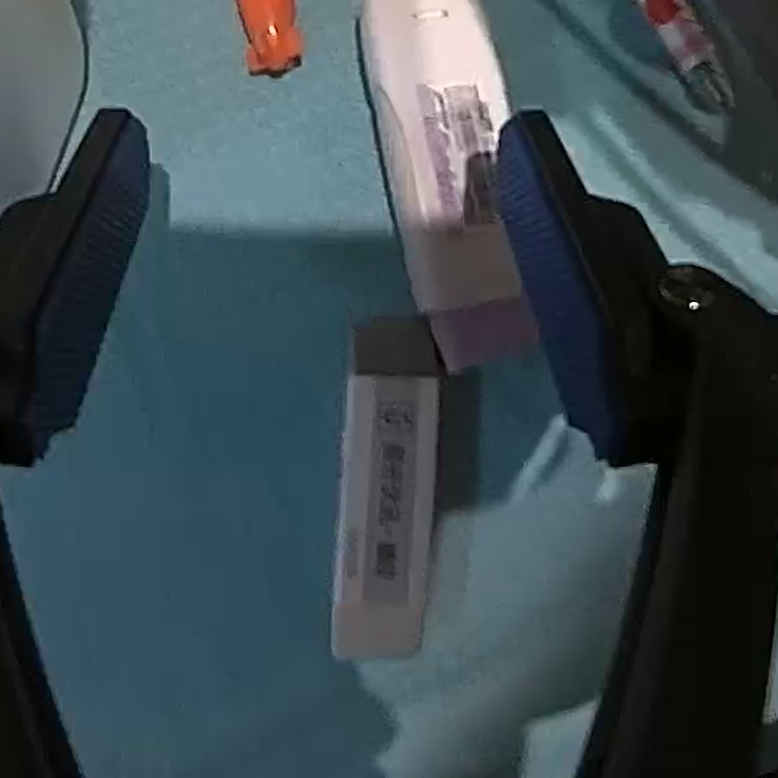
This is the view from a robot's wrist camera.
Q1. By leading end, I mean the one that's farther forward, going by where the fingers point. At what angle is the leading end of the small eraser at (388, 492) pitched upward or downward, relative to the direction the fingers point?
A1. 39 degrees upward.

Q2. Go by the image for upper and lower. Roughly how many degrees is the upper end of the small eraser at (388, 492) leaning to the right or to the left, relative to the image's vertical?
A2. 3 degrees to the right.

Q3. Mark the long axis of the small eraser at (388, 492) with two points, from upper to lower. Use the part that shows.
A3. (396, 319) and (376, 660)

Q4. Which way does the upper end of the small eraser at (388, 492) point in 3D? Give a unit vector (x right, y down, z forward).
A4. x=0.04, y=-1.00, z=0.04

